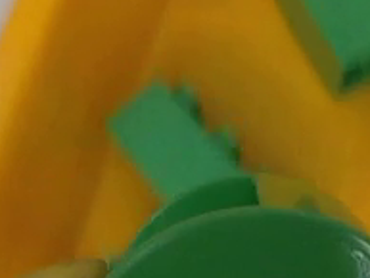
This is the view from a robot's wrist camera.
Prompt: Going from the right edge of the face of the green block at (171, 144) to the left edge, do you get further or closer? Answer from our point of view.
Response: Further.

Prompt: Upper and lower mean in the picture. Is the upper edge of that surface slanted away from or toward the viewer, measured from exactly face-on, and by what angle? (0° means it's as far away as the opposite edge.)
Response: Away by 11°.

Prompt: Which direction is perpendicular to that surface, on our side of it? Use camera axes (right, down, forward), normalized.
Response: [-0.13, -0.20, -0.97]

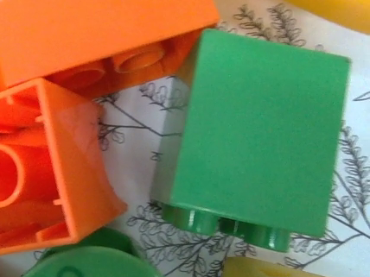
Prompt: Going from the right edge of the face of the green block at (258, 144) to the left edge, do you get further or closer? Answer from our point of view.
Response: Closer.

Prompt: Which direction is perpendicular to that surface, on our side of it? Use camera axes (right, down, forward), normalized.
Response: [0.23, -0.13, -0.96]

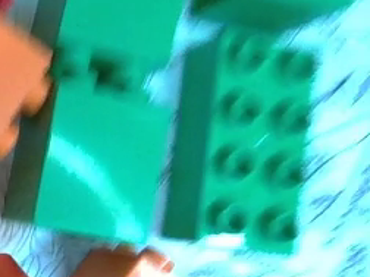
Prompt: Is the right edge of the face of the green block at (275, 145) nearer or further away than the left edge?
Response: Further away.

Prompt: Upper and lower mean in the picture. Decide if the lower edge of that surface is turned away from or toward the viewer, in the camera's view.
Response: Toward.

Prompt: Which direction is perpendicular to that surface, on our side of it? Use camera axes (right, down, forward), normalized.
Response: [0.51, -0.14, -0.85]

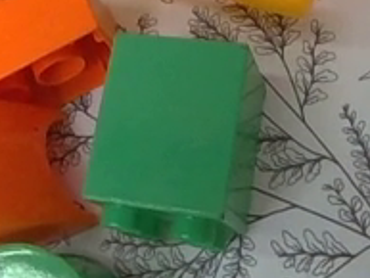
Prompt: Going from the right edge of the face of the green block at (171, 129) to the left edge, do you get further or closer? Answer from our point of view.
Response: Further.

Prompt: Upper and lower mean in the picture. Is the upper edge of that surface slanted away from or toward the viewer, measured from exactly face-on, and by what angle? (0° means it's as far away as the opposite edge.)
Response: Away by 14°.

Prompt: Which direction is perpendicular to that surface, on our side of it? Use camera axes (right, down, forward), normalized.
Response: [-0.21, -0.22, -0.95]

